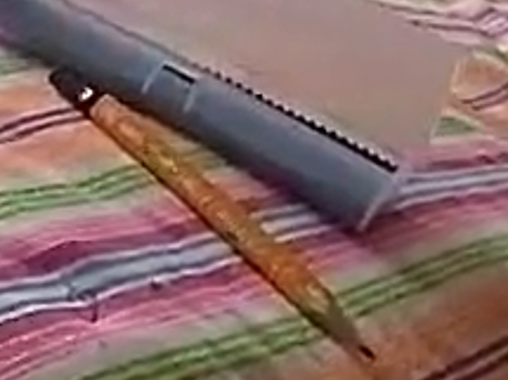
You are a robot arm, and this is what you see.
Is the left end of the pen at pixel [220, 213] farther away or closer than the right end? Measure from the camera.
Farther away.
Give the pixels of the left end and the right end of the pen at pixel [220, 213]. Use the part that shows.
[56, 75] and [375, 361]
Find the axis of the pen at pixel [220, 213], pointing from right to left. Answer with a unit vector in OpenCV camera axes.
(-0.67, -0.57, 0.47)
